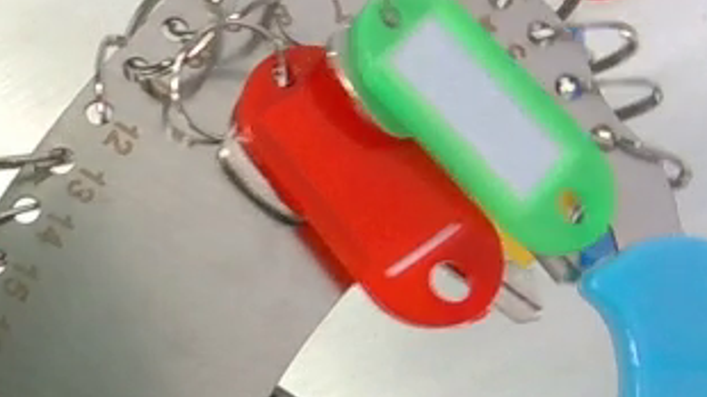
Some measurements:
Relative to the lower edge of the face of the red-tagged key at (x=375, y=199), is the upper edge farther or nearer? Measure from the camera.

Farther.

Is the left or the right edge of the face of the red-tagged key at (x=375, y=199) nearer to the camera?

Left.

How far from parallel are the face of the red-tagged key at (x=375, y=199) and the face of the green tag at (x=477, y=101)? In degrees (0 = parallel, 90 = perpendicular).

7 degrees.

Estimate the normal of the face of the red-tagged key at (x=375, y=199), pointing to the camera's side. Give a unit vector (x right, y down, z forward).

x=0.21, y=-0.25, z=-0.95

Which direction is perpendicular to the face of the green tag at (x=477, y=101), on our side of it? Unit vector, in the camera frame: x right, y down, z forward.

x=0.30, y=-0.30, z=-0.90

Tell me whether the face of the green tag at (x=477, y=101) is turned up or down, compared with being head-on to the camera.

Up.

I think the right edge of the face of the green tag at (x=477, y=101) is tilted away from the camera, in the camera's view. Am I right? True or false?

True.

